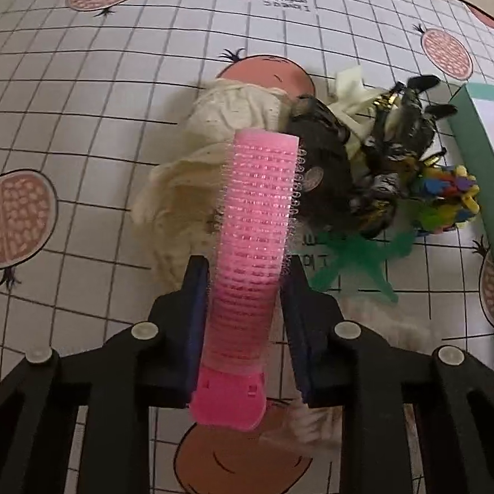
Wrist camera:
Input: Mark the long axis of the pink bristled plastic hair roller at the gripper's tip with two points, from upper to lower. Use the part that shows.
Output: (267, 130) and (224, 428)
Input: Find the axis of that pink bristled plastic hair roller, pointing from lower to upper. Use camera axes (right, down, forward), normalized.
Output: [0.13, -0.97, -0.19]
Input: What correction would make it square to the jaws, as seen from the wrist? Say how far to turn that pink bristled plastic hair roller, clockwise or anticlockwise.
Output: turn it anticlockwise by 8°
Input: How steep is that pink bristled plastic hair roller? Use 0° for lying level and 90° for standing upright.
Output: 26°
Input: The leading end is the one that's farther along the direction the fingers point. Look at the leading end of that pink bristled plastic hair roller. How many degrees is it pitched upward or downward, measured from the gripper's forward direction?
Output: up by 74°
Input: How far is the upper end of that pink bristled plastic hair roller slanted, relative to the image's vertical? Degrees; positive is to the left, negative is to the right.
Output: -8
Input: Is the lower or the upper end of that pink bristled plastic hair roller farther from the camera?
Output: lower
